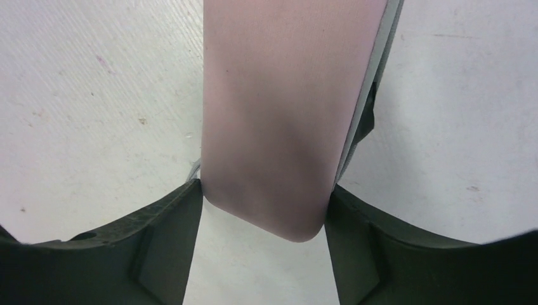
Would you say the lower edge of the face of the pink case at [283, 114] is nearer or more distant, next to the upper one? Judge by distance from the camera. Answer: More distant
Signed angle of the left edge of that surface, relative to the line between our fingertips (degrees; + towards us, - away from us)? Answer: -18
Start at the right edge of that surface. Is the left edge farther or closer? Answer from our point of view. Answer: Farther
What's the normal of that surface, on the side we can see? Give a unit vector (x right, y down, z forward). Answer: [-0.30, 0.36, -0.88]
